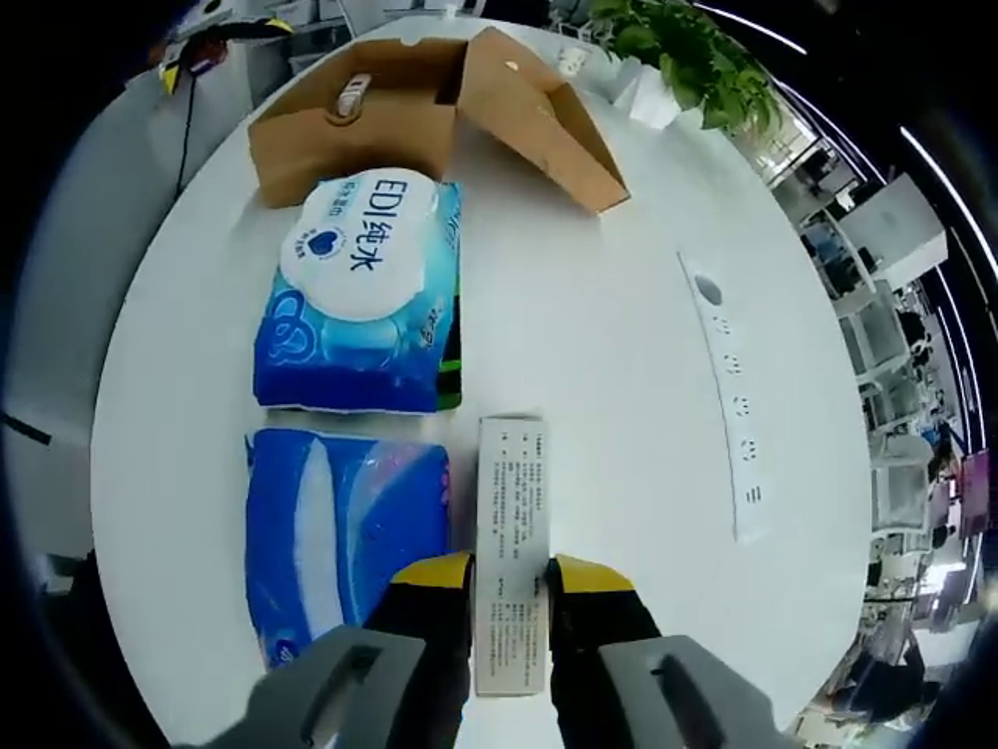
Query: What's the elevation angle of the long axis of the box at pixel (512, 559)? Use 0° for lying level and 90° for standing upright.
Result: 6 deg
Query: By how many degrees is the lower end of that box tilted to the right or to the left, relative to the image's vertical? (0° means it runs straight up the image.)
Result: 3 deg to the left
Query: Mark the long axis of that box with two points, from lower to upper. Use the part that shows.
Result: (505, 696) and (518, 418)
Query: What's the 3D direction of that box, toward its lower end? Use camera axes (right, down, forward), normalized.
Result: x=-0.06, y=0.89, z=-0.46
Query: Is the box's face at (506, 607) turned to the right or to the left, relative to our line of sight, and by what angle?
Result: 9 deg to the right
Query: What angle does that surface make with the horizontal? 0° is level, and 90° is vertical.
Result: 11 deg
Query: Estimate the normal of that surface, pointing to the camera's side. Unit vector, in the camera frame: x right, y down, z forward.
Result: x=0.13, y=-0.50, z=-0.86
